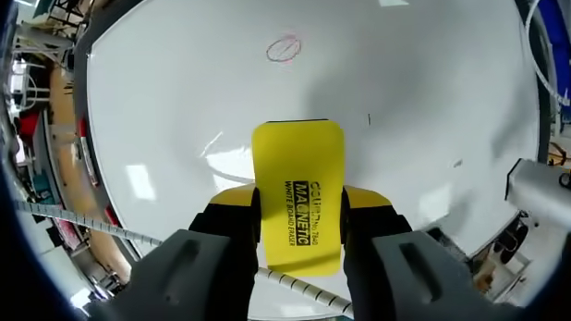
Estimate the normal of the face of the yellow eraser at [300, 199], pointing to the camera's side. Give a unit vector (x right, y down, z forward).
x=-0.11, y=0.20, z=-0.97
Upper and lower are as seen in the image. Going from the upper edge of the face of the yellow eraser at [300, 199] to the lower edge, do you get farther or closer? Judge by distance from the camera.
Farther
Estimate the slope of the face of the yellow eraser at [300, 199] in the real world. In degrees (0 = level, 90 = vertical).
5 degrees
